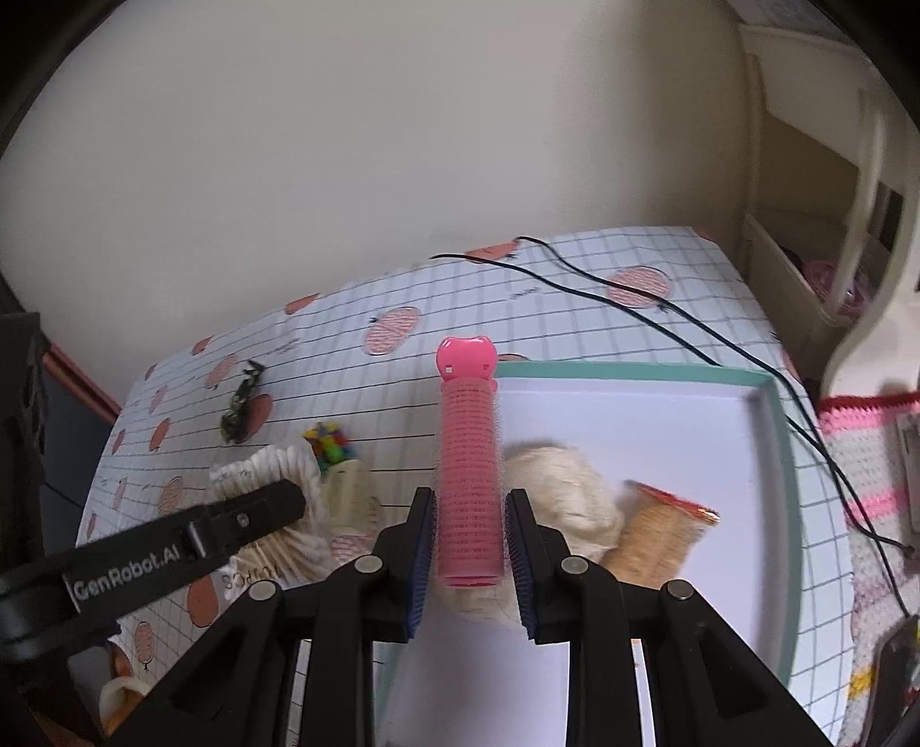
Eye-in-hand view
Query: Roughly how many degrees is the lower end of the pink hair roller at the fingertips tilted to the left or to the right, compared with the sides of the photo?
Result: 0°
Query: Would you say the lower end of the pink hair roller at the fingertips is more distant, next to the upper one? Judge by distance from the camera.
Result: no
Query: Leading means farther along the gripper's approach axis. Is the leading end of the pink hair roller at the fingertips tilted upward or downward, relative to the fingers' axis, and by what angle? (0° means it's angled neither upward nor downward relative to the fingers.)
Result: 38° up
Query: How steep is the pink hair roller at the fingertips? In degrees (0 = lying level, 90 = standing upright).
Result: 3°
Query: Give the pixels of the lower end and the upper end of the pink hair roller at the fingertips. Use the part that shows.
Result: (468,586) and (468,337)
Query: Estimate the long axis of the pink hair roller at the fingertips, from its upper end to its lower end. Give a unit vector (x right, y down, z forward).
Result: [-0.01, 0.74, -0.68]
